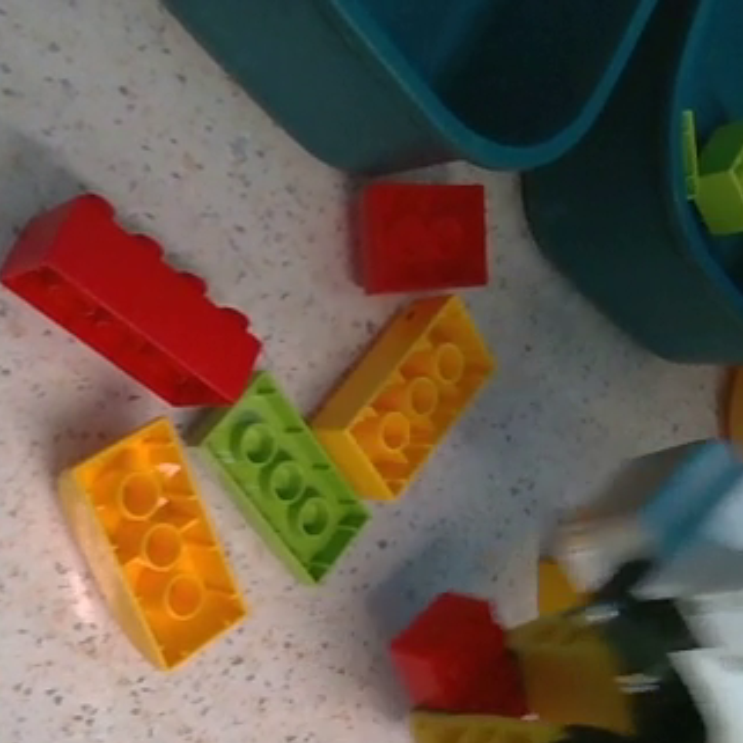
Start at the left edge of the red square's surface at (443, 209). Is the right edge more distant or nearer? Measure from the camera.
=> More distant.
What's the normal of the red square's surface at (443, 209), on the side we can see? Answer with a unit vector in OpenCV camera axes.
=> [0.66, 0.03, -0.75]
